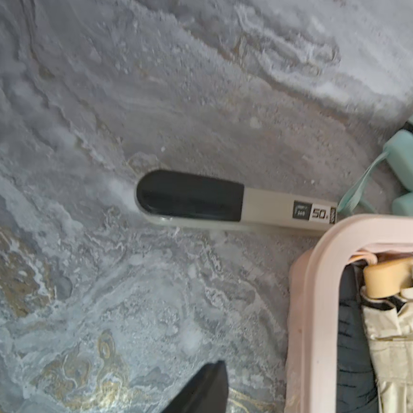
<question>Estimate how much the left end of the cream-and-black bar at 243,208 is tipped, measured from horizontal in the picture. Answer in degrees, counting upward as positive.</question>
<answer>7</answer>
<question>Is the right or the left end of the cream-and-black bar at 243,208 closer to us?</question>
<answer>The left end</answer>
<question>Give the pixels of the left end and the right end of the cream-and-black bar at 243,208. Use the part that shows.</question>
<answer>135,195 and 336,220</answer>
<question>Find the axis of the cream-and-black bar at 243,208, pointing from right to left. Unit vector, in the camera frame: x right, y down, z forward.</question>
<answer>[-0.97, -0.13, -0.18]</answer>
